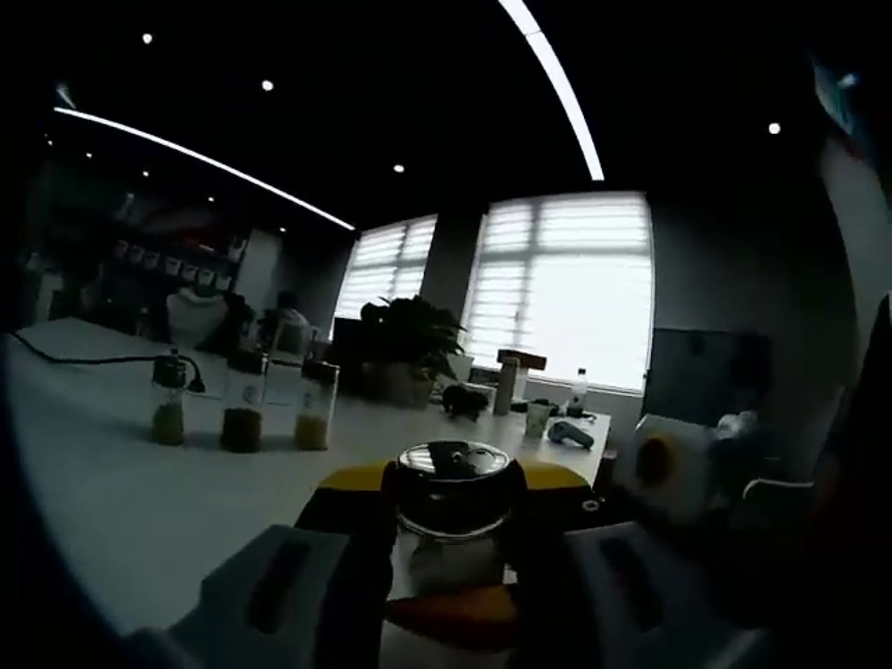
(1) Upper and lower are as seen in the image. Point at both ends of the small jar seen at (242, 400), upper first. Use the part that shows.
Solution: (250, 349) and (239, 452)
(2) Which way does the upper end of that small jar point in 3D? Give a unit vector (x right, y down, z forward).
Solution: x=0.21, y=-0.97, z=0.09
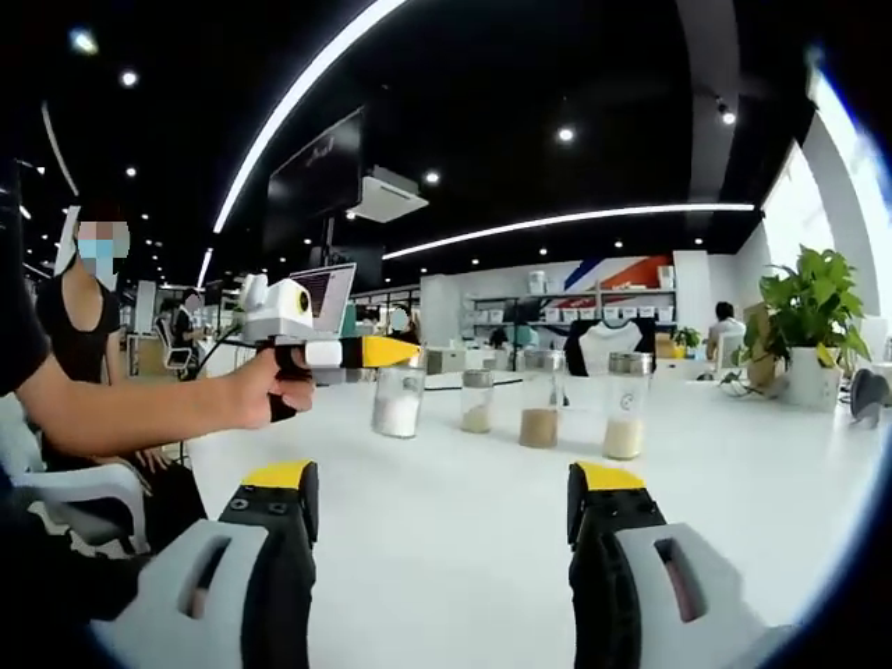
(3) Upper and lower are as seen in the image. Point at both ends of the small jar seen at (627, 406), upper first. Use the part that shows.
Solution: (630, 352) and (620, 459)
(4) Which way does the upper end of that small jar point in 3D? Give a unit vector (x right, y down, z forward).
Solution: x=0.03, y=-1.00, z=0.04
